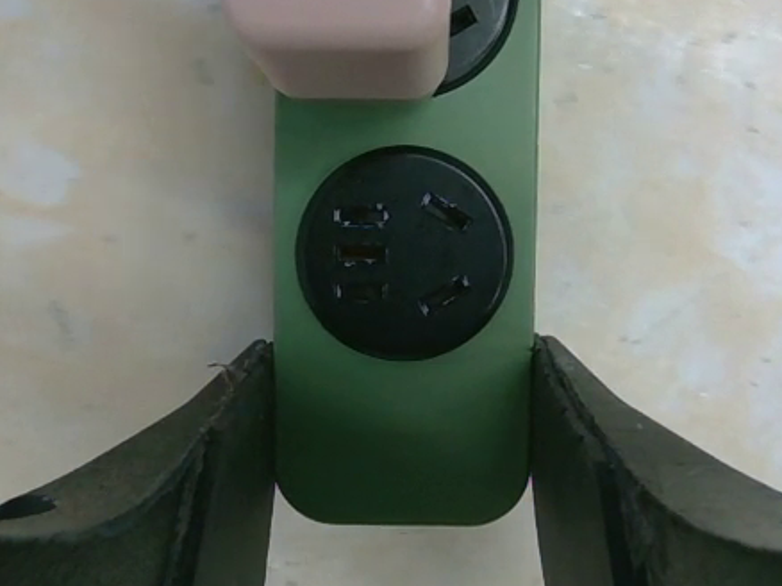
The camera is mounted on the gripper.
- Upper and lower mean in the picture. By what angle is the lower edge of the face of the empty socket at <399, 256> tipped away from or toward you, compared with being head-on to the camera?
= Away from me by 6°
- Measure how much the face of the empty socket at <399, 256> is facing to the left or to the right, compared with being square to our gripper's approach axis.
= To the right by 2°
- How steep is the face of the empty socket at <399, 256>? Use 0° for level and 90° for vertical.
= 2°
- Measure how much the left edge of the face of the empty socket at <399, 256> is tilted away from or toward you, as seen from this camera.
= Toward me by 1°
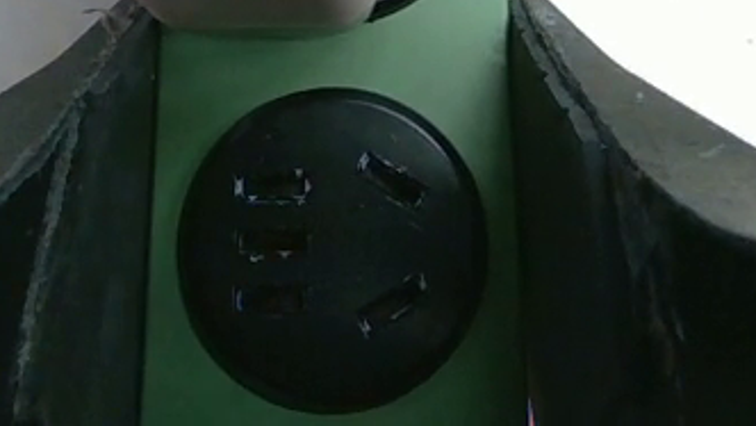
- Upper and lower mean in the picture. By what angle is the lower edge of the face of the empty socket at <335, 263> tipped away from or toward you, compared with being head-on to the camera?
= Away from me by 4°
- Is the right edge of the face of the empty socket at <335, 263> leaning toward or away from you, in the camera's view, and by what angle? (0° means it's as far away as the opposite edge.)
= 0°
